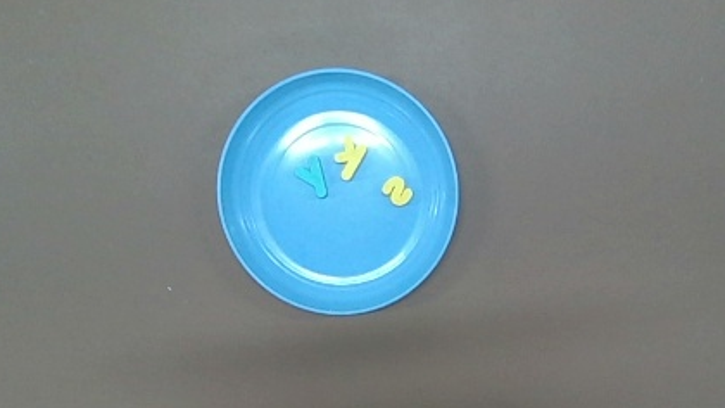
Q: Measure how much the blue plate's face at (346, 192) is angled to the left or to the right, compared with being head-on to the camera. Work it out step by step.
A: Normal (right, down, forward): (-0.04, 0.04, -1.00)
Result: 4° left
